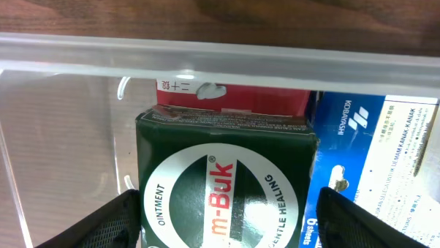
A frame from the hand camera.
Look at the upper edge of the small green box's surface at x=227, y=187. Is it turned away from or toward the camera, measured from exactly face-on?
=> toward
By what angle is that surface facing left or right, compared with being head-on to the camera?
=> 4 degrees left
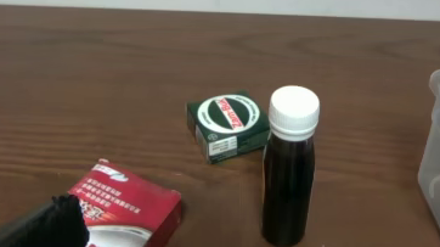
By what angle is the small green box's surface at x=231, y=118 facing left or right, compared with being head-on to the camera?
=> 3 degrees right
